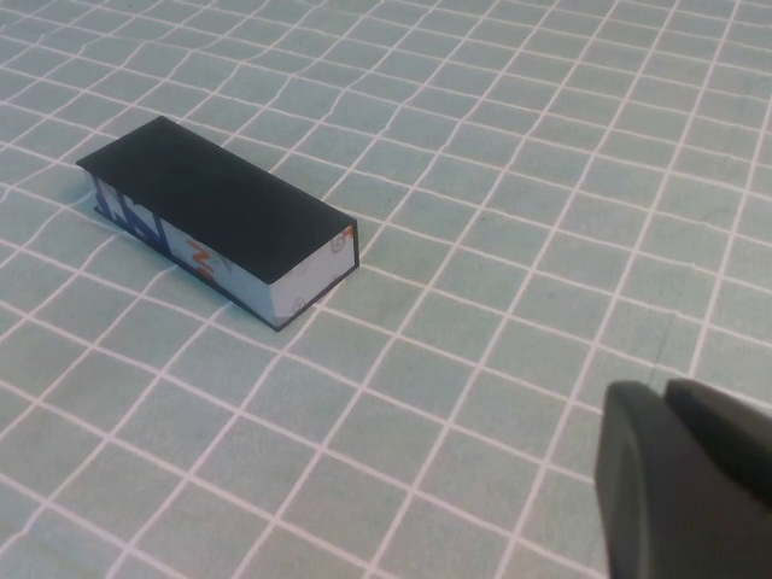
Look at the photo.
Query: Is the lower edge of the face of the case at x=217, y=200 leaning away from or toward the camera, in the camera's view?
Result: Toward.
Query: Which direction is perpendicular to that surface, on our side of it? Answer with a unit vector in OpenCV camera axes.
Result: x=-0.03, y=-0.70, z=-0.72
